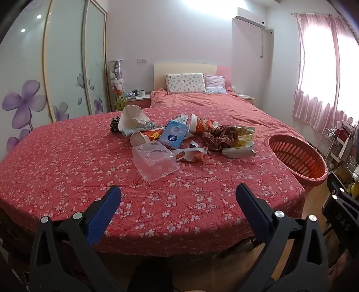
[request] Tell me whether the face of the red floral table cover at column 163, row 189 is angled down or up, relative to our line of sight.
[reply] up
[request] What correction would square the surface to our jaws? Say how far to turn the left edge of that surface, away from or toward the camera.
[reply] 0°
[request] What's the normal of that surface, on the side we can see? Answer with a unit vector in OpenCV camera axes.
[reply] [0.01, -0.85, -0.53]
